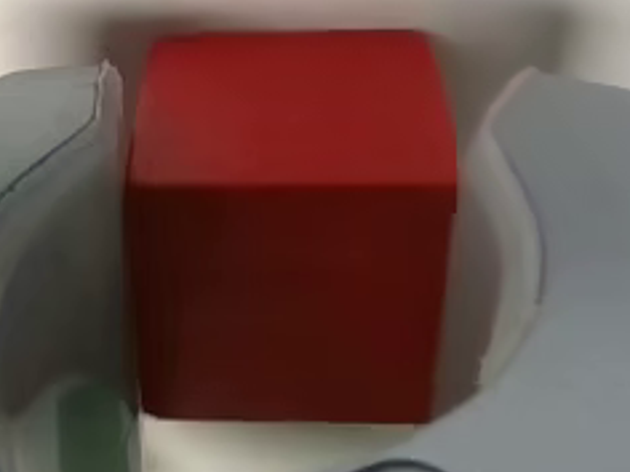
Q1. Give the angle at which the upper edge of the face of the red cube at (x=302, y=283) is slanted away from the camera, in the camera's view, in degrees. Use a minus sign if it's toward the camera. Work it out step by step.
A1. Normal (right, down, forward): (0.04, 0.50, -0.86)
Result: -33

